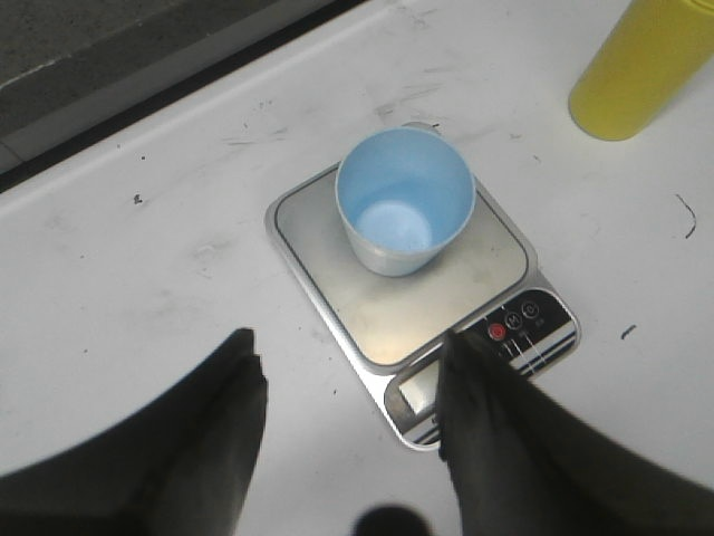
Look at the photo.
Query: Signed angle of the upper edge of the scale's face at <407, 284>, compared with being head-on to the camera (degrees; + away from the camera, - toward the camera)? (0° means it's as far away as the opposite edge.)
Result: 14
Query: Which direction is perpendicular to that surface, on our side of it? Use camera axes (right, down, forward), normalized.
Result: x=0.04, y=-0.27, z=-0.96
